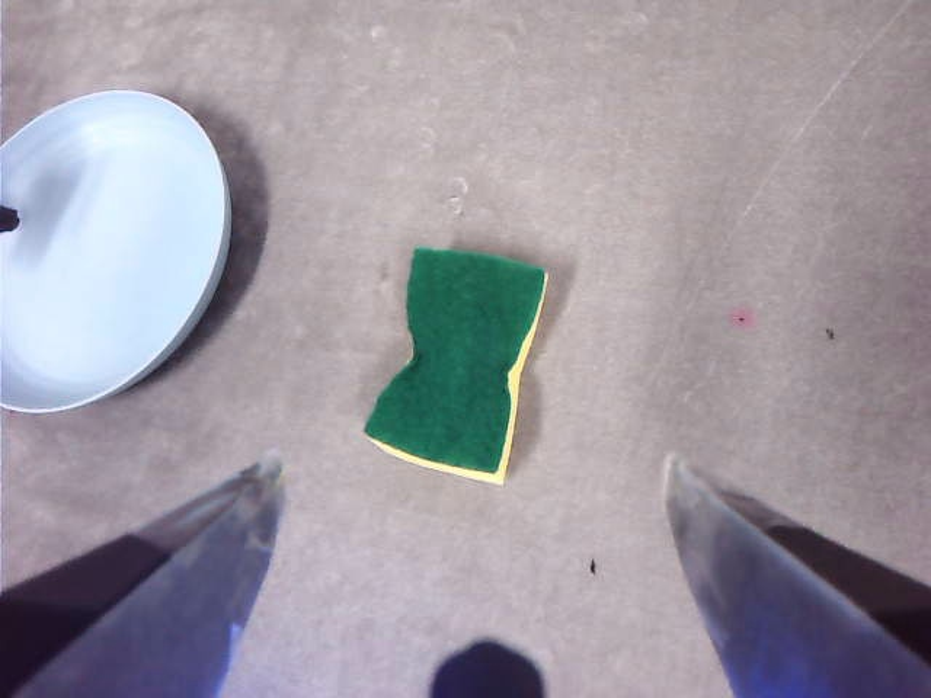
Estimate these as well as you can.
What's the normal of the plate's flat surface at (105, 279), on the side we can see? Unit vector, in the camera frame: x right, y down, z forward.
x=-0.23, y=-0.25, z=-0.94
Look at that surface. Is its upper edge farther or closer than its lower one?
Farther
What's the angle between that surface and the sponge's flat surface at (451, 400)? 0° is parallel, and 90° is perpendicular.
4 degrees
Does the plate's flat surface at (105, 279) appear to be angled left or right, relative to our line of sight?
Left
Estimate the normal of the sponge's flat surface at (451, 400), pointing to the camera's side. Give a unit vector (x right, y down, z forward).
x=-0.28, y=-0.31, z=-0.91
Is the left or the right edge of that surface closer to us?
Right
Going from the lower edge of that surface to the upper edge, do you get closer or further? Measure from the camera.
Further
